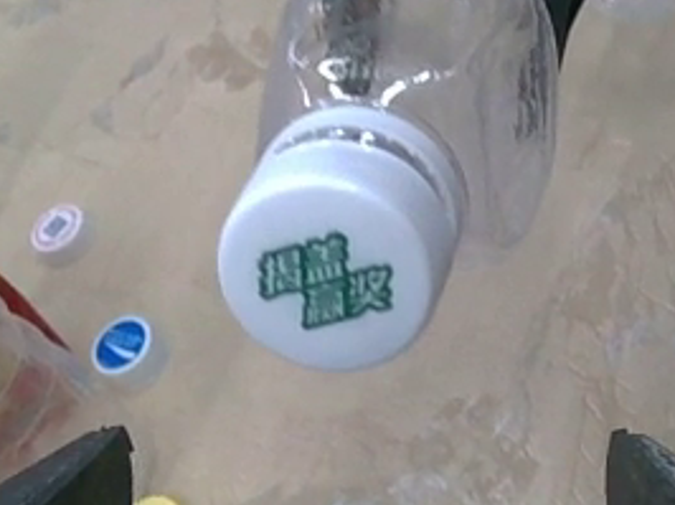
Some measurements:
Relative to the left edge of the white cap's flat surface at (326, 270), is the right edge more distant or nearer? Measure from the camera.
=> nearer
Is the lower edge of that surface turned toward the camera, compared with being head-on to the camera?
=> no
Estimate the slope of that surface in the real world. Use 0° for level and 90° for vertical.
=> 64 degrees
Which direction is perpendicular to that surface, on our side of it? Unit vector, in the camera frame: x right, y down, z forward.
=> (-0.18, 0.46, -0.87)
